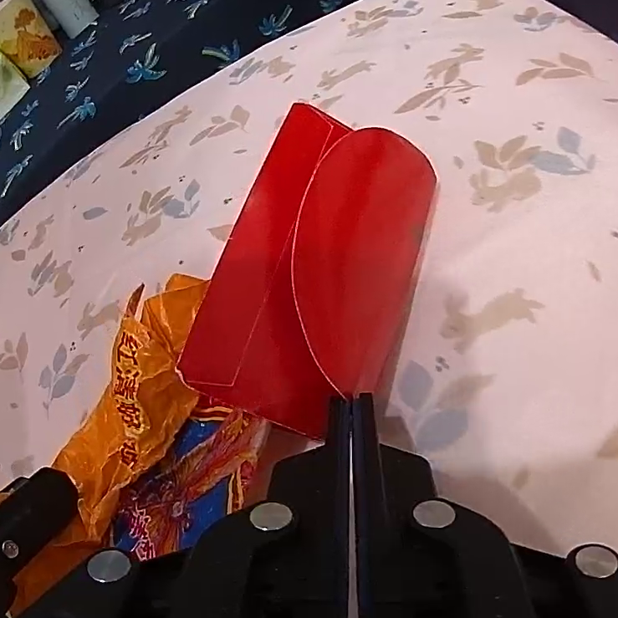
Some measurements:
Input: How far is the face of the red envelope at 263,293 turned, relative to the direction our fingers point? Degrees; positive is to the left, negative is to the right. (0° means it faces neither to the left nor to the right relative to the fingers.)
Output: -28
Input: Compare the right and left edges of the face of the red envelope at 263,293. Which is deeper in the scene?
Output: right
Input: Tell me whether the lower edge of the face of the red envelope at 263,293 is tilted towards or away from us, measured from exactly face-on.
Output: towards
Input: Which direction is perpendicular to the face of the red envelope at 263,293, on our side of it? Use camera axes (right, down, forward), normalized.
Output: x=0.36, y=-0.12, z=-0.92
